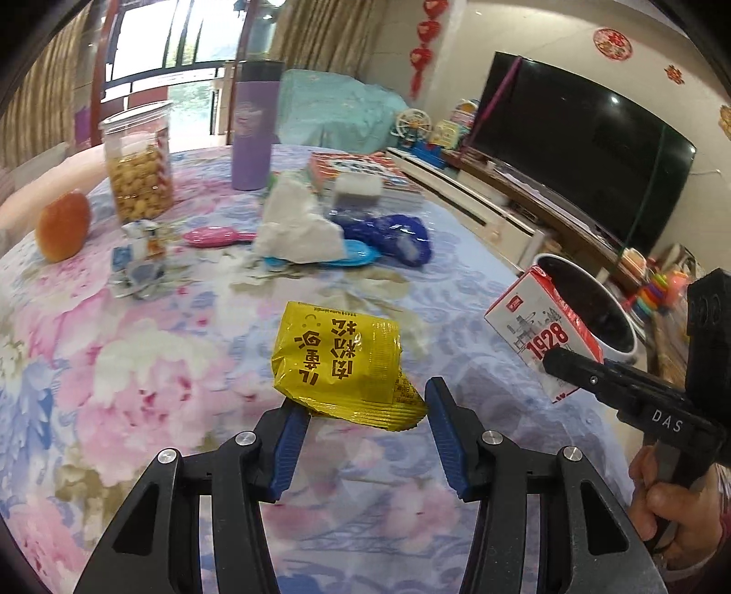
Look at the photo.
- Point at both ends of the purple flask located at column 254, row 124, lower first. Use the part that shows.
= column 252, row 190 and column 261, row 59
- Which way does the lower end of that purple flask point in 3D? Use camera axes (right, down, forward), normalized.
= x=-0.18, y=0.71, z=0.68
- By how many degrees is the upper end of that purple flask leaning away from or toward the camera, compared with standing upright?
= 2° toward.
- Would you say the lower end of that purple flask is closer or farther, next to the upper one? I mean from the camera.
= Farther.
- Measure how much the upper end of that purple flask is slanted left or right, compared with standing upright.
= 2° left.
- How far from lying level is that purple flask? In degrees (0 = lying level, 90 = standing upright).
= 88°.
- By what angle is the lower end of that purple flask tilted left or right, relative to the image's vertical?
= 4° left.
